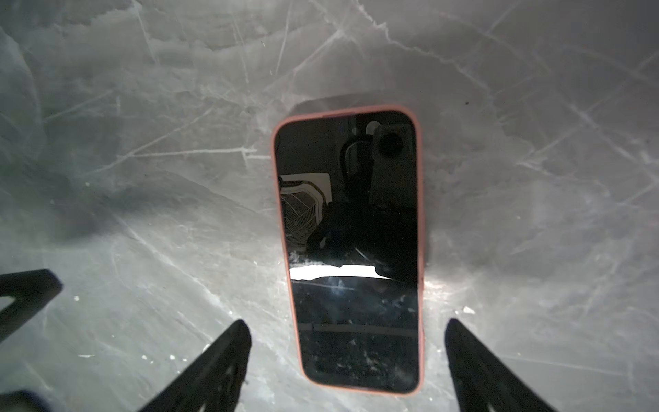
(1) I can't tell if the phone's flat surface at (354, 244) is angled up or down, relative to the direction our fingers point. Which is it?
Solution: up
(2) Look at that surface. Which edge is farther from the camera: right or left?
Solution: the left edge
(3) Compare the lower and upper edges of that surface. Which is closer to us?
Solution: the upper edge
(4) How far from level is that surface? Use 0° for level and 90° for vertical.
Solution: 1°
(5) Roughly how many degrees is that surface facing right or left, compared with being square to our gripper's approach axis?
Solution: left by 12°
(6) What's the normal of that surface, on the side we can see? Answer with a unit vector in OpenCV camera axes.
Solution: [-0.25, 0.24, -0.94]
